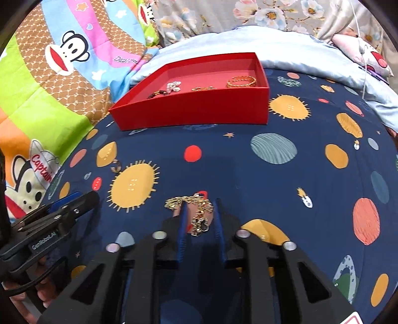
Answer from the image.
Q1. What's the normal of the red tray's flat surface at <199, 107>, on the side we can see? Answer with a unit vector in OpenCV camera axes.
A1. x=-0.24, y=0.78, z=-0.59

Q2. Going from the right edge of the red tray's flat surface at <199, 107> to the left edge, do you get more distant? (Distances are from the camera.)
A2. yep

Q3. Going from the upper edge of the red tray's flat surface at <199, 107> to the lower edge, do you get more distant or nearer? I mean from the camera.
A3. more distant

